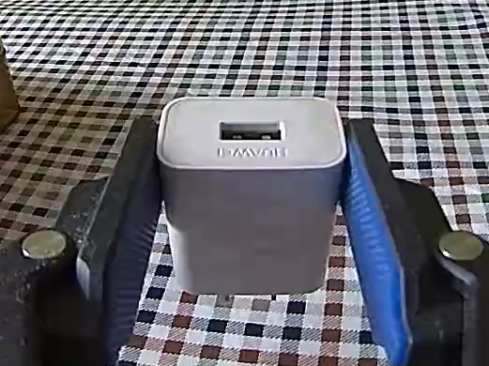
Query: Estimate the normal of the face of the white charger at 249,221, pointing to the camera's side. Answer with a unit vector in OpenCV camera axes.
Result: (0.00, 0.71, -0.70)
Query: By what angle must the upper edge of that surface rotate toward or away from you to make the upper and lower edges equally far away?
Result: turn it away from me by 49°
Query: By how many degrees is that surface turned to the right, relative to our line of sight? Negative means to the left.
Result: 1
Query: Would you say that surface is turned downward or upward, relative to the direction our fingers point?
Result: downward
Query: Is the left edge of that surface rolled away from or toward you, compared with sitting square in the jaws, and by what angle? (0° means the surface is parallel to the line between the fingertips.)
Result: 0°
